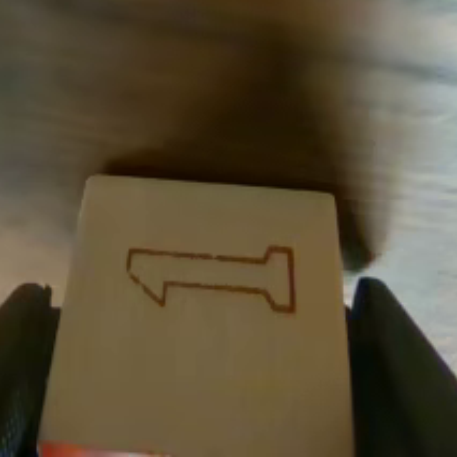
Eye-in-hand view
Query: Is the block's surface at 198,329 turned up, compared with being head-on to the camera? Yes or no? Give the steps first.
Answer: Normal (right, down, forward): [0.09, -0.39, -0.92]
Result: Yes.
